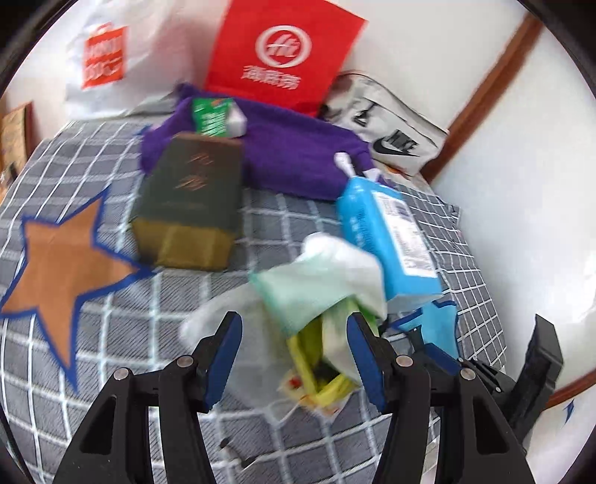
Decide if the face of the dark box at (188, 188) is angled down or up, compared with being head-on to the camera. up
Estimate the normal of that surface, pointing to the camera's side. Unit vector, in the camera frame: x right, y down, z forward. (0.37, -0.56, -0.74)
